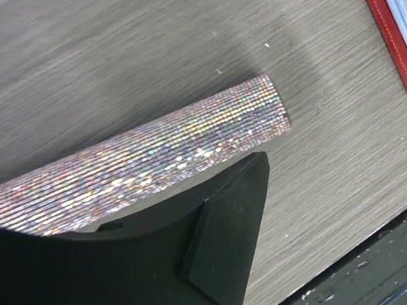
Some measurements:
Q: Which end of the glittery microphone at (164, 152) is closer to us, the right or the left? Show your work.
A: Ends: right (280, 98); left (1, 228)
Axis, left to right (right, down, forward): x=0.88, y=-0.44, z=-0.15
Result: the right end
